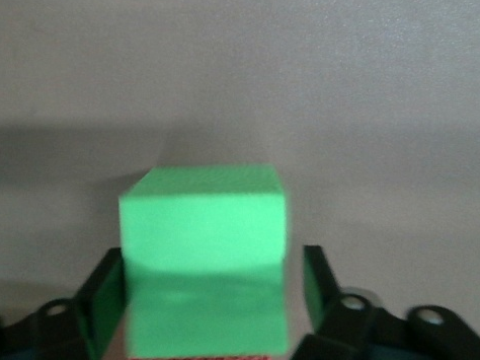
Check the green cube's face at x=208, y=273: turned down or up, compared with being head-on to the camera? down
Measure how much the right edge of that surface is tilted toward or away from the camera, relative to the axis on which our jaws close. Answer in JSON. {"direction": "away", "degrees": 1}
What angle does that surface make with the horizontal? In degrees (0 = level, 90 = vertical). 2 deg
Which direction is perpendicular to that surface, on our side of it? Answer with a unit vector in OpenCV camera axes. [0.02, 0.19, -0.98]
